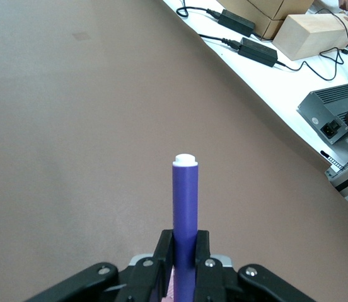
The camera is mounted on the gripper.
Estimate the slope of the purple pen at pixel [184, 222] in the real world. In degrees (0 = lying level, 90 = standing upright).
36 deg
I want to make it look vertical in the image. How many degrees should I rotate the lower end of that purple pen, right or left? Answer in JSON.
{"turn": "right", "degrees": 1}
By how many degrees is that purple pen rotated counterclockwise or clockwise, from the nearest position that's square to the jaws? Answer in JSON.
{"direction": "clockwise", "degrees": 2}
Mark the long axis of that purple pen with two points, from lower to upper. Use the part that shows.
[184, 301] and [185, 153]
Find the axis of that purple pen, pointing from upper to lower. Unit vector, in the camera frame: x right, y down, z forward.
[-0.01, 1.00, 0.00]
